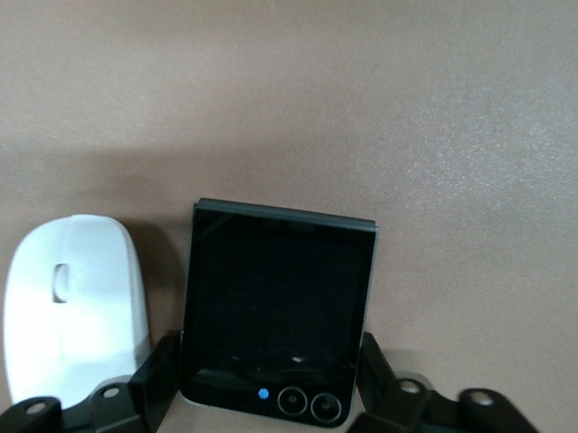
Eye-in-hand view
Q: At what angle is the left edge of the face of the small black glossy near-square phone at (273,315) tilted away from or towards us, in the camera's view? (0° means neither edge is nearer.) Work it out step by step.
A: Normal (right, down, forward): (-0.10, 0.03, -0.99)
Result: 9 deg away.
